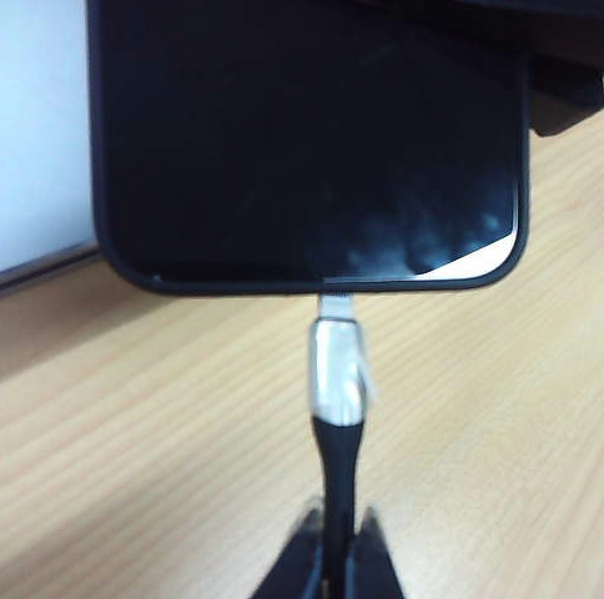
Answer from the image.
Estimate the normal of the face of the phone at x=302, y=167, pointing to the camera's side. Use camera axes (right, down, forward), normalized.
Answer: (0.04, -0.02, -1.00)
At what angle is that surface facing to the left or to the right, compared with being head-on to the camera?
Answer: To the right by 3 degrees.
